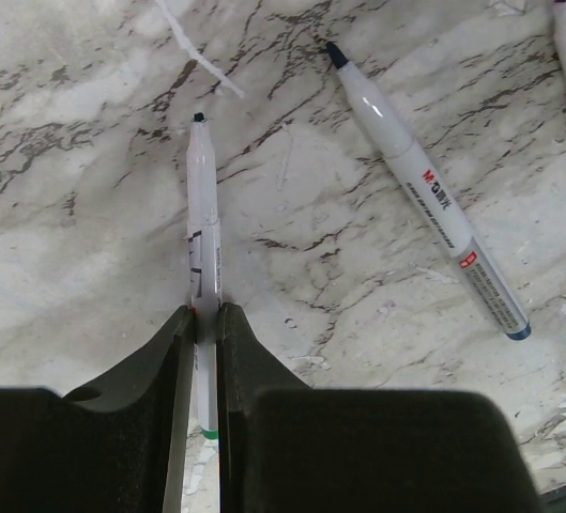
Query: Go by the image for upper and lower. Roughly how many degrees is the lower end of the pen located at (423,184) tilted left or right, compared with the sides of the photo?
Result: 34° right
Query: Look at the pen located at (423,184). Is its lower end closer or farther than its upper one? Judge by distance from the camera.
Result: farther
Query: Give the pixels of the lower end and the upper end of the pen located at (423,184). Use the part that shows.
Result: (524,338) and (328,42)
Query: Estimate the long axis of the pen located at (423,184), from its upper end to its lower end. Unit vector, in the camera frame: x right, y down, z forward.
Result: [0.60, 0.64, 0.48]
